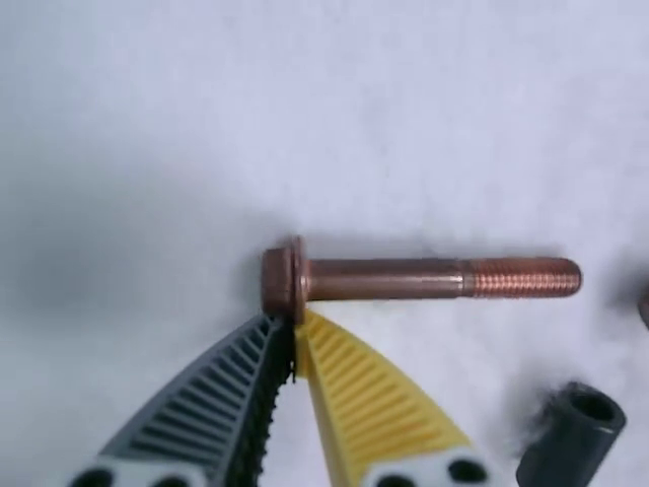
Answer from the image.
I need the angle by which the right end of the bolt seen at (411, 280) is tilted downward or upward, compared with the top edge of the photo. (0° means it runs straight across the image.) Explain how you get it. Ends: right (582, 277); left (261, 282)
Result: up by 1 degree
